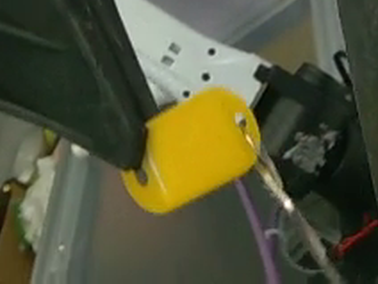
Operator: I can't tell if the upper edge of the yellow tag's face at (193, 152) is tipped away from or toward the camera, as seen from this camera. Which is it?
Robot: toward
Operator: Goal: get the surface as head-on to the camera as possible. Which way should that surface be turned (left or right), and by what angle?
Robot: turn it right by 36 degrees
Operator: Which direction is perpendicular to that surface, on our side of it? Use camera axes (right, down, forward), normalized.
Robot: x=-0.57, y=0.28, z=-0.77
